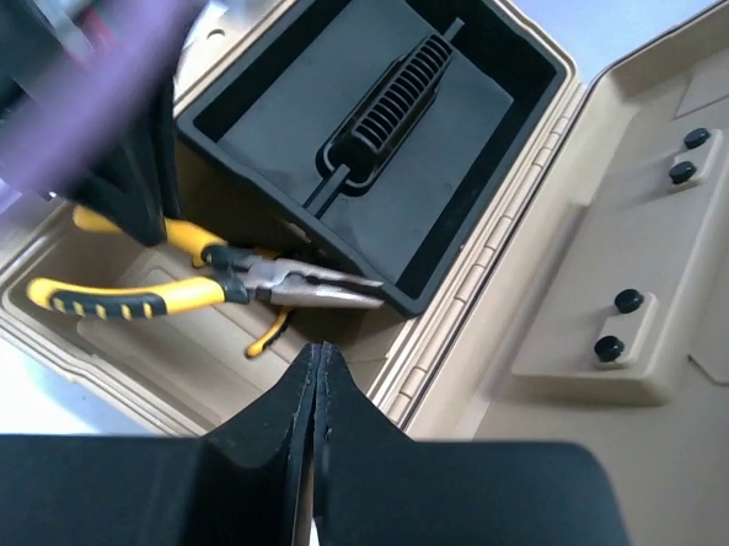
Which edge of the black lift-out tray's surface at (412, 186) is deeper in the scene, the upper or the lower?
upper
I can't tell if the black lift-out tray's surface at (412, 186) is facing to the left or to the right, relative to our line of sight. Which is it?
right
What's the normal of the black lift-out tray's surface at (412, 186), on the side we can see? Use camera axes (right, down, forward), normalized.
x=0.37, y=-0.24, z=-0.90
